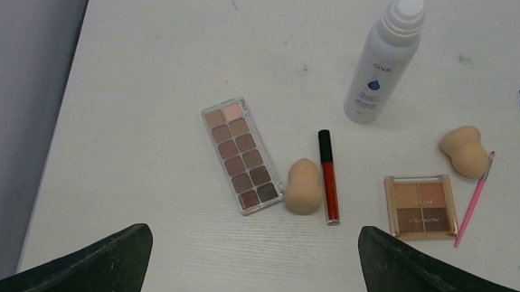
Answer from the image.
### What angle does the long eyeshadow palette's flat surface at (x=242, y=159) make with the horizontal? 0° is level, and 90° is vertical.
0 deg.

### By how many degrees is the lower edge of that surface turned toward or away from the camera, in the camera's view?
Toward the camera by 21 deg.

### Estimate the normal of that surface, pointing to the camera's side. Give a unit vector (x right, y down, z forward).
x=-0.05, y=-0.40, z=-0.92

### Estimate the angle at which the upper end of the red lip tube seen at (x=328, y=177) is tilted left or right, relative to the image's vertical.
Left by 6 deg.

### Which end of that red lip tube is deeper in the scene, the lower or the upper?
The upper end.

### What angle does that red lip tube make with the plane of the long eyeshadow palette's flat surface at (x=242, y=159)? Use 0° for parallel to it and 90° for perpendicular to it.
2 deg.

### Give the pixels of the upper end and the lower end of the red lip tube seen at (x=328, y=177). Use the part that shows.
(x=323, y=129) and (x=334, y=225)

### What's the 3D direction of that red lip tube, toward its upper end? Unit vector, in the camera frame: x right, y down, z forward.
x=-0.06, y=-0.93, z=0.37

